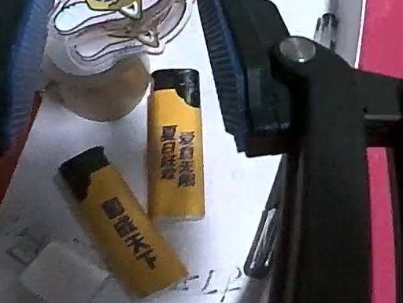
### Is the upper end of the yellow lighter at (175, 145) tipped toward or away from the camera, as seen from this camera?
Away from the camera

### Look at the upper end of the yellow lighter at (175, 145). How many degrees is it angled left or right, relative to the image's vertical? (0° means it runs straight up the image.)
Left by 1 degree

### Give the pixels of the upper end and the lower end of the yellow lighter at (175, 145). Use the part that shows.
(174, 68) and (175, 220)

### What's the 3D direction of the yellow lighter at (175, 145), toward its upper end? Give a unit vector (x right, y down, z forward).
[-0.05, -0.97, 0.22]

